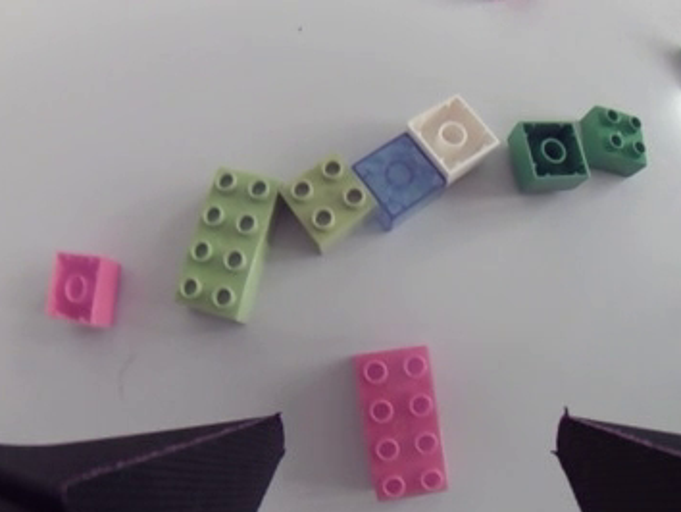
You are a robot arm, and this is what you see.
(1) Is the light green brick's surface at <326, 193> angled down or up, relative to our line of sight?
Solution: Up
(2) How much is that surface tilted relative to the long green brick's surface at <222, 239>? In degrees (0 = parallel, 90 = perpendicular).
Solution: 2°
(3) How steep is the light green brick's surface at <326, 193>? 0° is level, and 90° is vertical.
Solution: 1°
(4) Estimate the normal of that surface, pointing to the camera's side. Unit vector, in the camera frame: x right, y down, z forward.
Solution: [-0.04, -0.21, -0.98]
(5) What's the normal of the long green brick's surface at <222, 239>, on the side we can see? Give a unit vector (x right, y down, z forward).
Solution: [-0.01, -0.23, -0.97]
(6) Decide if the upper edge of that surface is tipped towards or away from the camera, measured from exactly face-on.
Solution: Away
